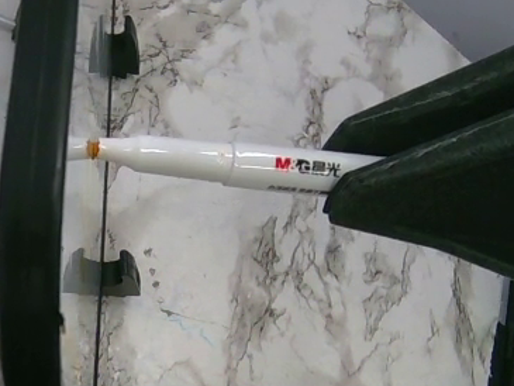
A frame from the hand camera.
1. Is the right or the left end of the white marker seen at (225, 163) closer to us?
left
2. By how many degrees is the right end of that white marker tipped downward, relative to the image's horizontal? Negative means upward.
6
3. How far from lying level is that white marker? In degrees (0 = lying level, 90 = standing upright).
20°
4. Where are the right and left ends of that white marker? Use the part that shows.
(374, 179) and (87, 149)
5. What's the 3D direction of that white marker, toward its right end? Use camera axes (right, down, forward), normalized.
(0.95, 0.13, 0.28)
